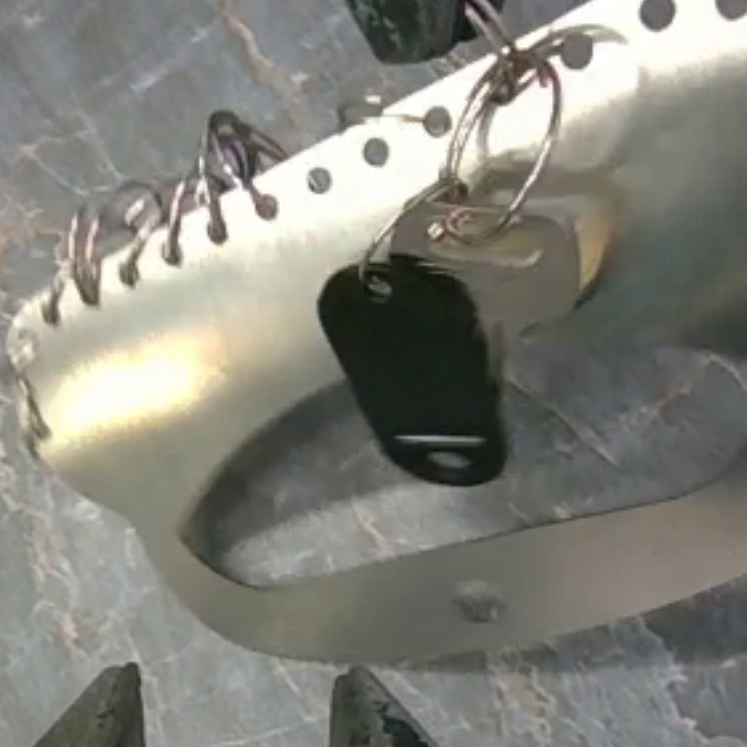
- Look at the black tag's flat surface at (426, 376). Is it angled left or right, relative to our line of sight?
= left
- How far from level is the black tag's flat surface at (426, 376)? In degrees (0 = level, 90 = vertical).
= 71 degrees
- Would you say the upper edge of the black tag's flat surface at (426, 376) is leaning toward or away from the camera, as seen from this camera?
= toward the camera
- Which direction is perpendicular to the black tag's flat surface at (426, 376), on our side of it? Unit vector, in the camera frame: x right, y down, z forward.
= (-0.13, 0.81, -0.57)
